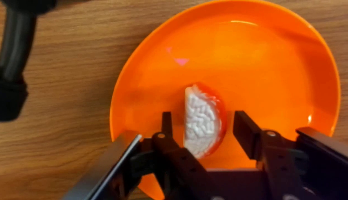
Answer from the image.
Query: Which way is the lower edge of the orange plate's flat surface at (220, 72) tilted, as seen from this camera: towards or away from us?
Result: Away
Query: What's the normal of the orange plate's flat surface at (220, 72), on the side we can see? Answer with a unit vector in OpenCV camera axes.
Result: x=0.07, y=0.33, z=-0.94
